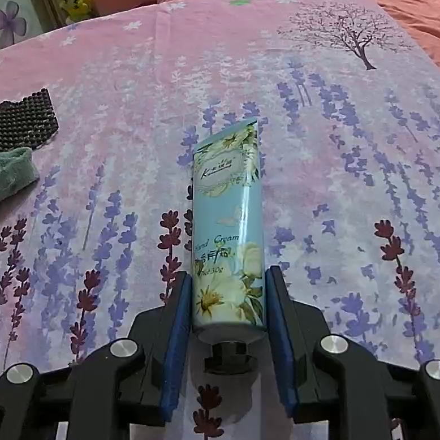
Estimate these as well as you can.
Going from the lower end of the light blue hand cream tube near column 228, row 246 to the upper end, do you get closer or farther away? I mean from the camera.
Farther away
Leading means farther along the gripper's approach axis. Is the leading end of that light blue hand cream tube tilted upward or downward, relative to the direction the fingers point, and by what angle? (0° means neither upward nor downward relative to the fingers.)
33° upward
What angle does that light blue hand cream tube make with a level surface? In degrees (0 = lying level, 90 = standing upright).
3°
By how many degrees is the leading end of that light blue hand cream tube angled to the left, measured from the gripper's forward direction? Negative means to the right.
2
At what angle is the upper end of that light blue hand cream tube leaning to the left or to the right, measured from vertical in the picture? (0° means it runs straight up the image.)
2° to the left
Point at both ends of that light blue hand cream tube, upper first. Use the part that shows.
column 225, row 118 and column 232, row 373
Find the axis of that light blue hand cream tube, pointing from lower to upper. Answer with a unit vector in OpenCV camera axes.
[-0.01, -0.79, 0.62]
